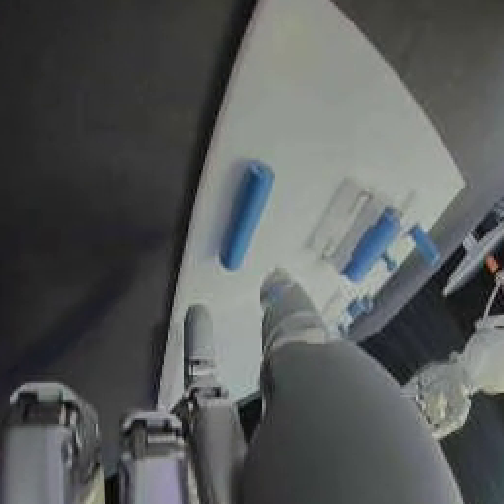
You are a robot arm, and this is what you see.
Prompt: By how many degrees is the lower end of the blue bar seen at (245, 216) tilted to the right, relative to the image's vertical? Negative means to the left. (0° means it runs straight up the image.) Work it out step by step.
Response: Ends: lower (227, 268); upper (265, 164)
Result: -20

